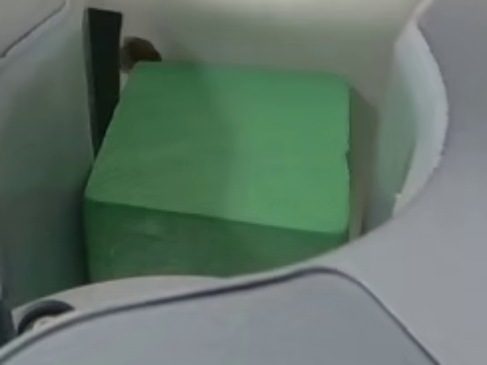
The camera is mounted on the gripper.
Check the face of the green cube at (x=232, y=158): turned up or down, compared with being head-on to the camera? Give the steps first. Normal (right, down, forward): (0.06, -0.71, -0.70)
Result: up
